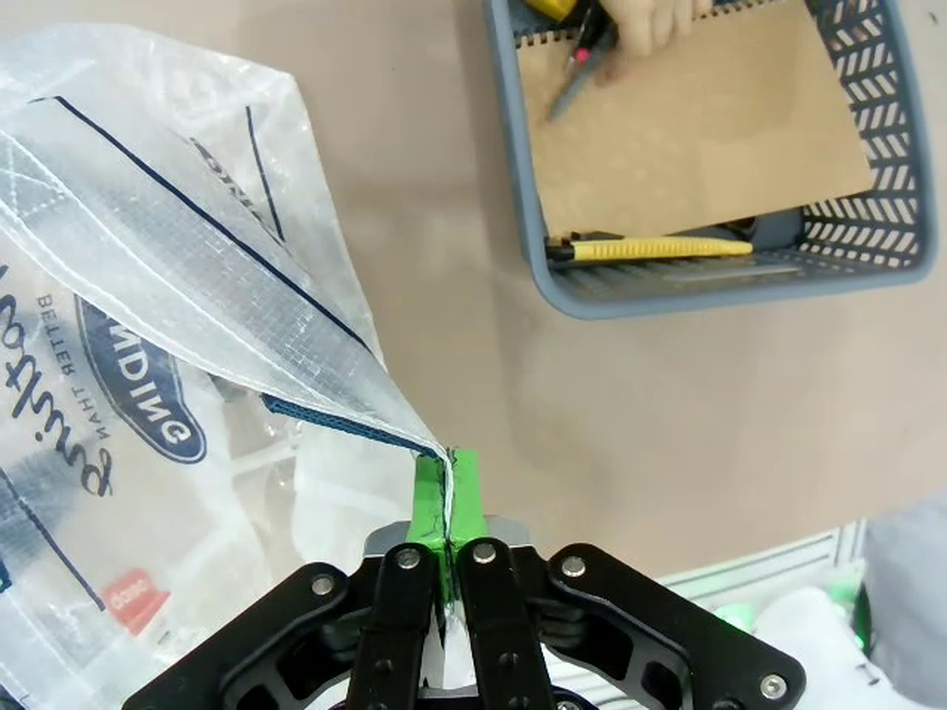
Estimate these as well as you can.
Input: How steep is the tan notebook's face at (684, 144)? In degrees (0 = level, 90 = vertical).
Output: 16 degrees
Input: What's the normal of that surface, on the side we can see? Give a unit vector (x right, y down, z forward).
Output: [-0.25, 0.26, -0.93]
